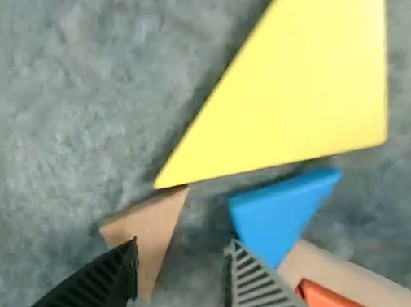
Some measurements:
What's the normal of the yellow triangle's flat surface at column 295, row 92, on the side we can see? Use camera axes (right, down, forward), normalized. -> (0.06, 0.24, -0.97)
